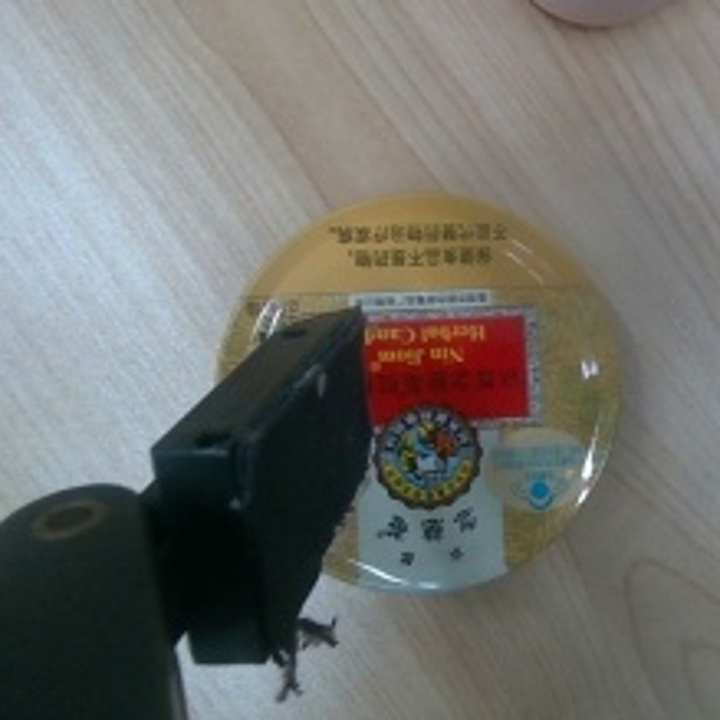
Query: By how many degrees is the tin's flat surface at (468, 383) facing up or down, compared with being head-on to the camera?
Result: 0°
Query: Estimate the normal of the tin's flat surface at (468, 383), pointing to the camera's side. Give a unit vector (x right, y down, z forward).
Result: x=-0.11, y=-0.03, z=-0.99
